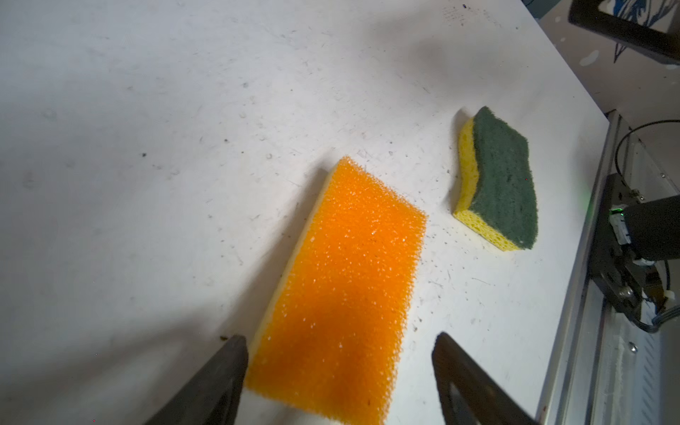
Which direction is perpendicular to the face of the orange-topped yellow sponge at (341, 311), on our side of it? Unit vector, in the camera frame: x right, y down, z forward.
x=0.40, y=-0.27, z=-0.87
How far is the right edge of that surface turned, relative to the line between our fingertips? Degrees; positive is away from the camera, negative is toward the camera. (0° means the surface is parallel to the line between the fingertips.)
23
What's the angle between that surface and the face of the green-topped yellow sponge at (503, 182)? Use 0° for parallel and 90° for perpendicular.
0°.
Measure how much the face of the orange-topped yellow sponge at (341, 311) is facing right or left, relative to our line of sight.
24° right.
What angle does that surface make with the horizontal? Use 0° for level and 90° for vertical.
0°.
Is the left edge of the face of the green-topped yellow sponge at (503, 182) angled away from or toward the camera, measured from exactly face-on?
Toward.
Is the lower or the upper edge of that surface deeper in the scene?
Upper.
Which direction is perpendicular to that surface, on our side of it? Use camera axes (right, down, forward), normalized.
x=0.40, y=-0.27, z=-0.88
